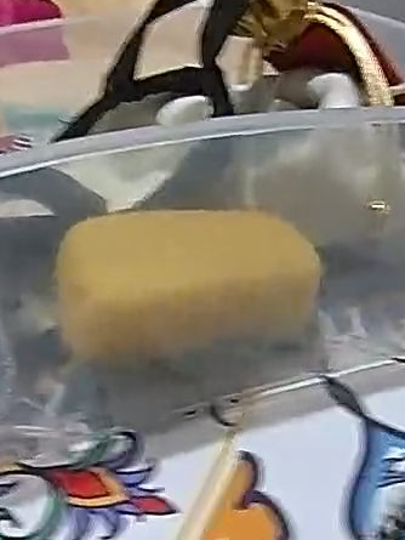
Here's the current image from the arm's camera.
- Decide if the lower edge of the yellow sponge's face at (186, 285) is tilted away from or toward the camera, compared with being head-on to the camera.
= away
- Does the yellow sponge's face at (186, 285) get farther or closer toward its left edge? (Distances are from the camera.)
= closer
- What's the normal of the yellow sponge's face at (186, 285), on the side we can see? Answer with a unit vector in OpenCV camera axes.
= (0.39, 0.51, -0.77)
